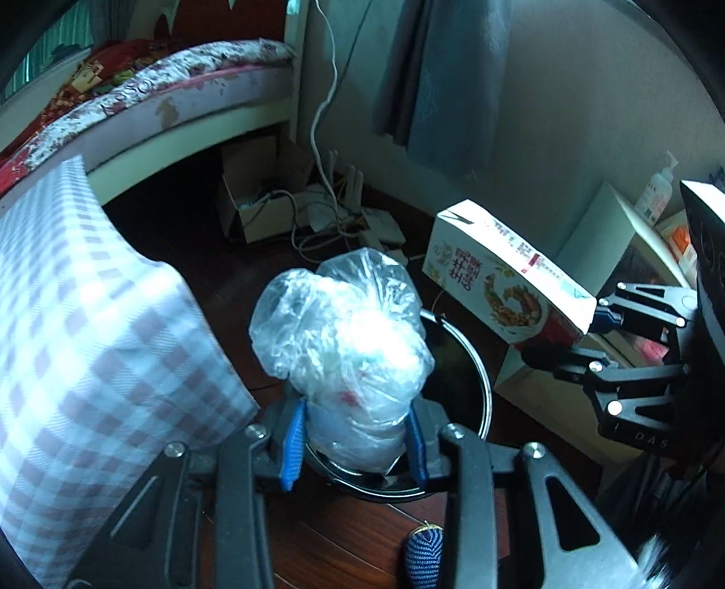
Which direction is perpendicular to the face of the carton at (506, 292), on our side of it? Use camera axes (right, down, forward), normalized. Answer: [-0.75, 0.50, -0.43]
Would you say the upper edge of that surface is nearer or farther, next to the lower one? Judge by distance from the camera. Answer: Nearer.
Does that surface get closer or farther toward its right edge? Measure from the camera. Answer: Closer.
